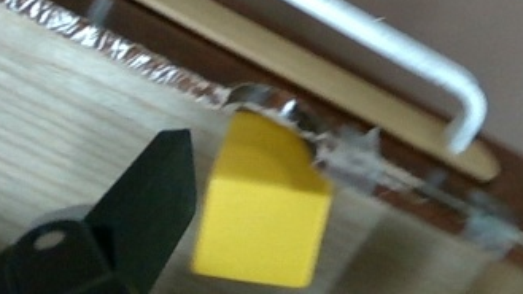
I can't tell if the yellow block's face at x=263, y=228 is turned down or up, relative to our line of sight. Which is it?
Down.
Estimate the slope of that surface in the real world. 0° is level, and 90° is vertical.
5°.
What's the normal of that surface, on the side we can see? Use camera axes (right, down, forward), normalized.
[-0.10, 0.53, -0.85]
